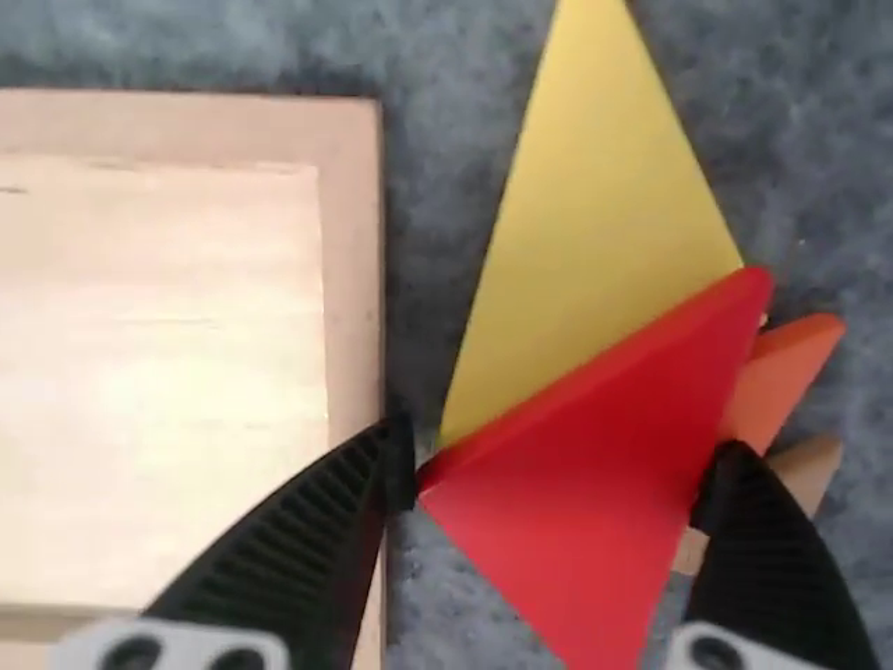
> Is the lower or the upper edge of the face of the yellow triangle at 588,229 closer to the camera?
upper
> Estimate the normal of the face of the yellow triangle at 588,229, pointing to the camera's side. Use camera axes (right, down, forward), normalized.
x=-0.07, y=0.34, z=-0.94
